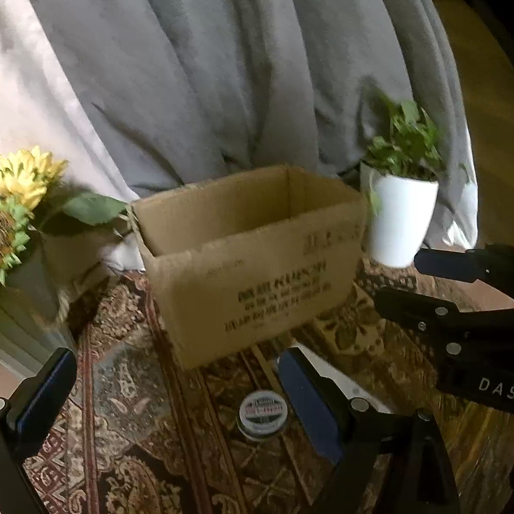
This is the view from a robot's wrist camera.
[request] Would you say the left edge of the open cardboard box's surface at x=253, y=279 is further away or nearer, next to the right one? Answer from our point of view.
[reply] nearer
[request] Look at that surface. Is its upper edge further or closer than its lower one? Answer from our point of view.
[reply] closer
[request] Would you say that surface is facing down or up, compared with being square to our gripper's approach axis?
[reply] down
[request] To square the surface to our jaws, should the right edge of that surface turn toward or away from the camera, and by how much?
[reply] turn it toward the camera by 14 deg
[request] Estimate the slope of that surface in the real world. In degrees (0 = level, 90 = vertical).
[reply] 89 deg
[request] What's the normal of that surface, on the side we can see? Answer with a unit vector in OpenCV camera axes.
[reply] [0.48, 0.50, -0.72]
